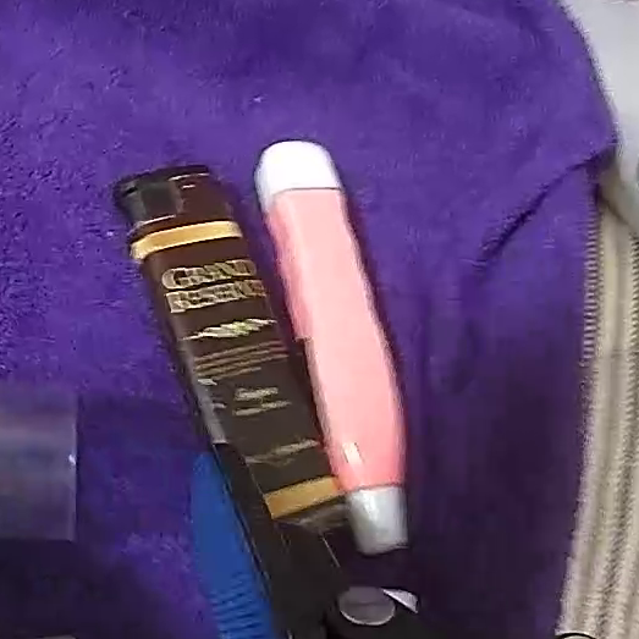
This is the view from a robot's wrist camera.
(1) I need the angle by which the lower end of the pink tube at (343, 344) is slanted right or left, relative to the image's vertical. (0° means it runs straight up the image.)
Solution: 15 deg right
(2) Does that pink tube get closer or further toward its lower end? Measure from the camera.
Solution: closer
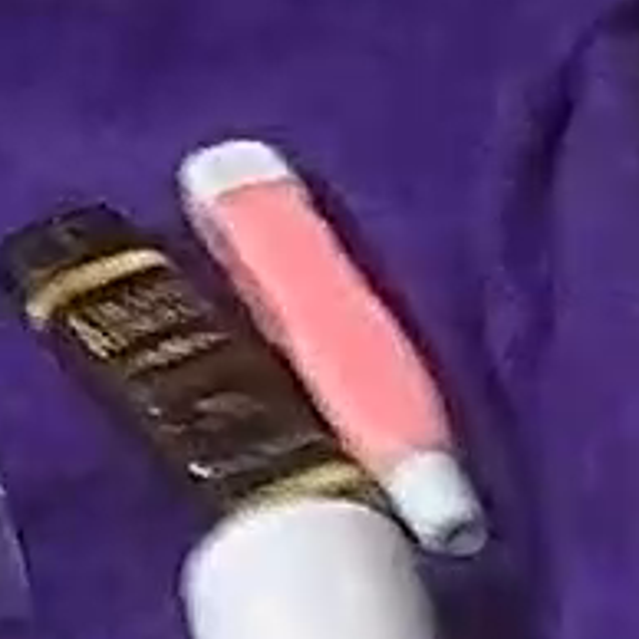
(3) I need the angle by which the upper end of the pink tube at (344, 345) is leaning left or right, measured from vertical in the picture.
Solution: 33 deg left
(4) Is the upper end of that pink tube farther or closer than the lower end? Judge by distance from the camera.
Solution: farther
